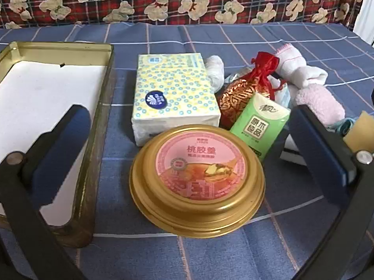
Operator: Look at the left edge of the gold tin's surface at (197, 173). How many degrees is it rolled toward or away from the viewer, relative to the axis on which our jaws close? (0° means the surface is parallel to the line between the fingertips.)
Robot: toward the viewer by 4 degrees
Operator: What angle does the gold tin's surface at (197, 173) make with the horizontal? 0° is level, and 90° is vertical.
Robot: 1 degree
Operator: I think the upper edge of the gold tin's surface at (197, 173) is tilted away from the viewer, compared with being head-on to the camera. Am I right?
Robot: yes
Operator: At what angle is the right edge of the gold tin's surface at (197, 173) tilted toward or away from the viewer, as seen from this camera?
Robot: away from the viewer by 7 degrees
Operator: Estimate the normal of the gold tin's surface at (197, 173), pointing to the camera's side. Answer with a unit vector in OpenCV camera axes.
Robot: x=0.08, y=-0.66, z=-0.75
